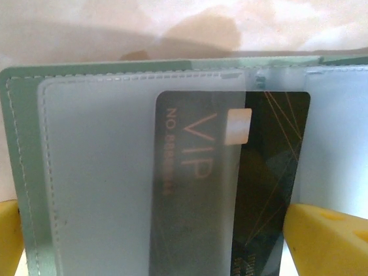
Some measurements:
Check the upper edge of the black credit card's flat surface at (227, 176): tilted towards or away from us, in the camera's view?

towards us

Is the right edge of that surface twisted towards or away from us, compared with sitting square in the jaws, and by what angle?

3 degrees away from us

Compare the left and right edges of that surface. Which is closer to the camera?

the left edge

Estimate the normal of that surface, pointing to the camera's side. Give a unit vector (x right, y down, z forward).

[0.15, 0.25, -0.96]

